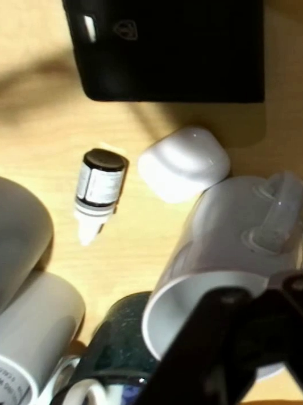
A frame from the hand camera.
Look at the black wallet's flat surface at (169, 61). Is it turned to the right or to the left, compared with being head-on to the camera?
Left.
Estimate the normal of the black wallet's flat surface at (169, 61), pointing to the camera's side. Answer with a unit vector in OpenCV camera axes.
[-0.23, 0.43, -0.87]
